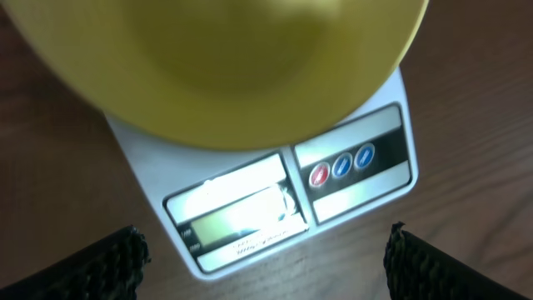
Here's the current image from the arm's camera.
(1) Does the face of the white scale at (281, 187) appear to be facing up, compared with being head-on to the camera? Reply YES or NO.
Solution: NO
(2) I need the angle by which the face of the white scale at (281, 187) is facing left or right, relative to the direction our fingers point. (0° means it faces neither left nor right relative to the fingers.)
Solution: Right by 13 degrees
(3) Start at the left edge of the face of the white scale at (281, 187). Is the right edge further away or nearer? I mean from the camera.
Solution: Further away
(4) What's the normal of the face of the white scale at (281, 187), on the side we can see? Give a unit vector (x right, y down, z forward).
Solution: [0.21, 0.27, -0.94]
